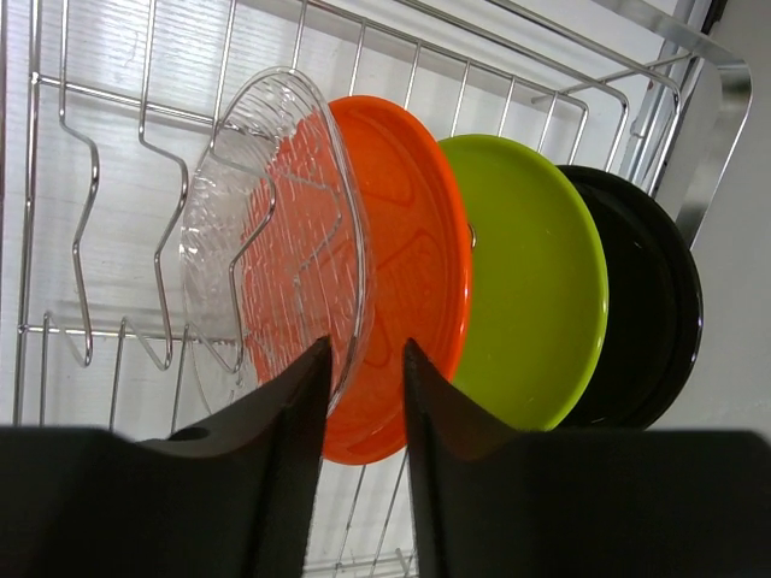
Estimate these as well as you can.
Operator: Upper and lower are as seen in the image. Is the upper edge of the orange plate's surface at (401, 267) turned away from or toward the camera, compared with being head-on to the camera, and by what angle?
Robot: away from the camera by 6°
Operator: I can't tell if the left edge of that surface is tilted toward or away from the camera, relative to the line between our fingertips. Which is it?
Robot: away from the camera
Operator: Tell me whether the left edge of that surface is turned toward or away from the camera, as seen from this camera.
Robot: away from the camera
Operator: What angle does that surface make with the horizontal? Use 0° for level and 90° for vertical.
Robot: 68°
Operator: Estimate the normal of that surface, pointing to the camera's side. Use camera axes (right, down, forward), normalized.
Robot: [-0.69, -0.05, -0.72]
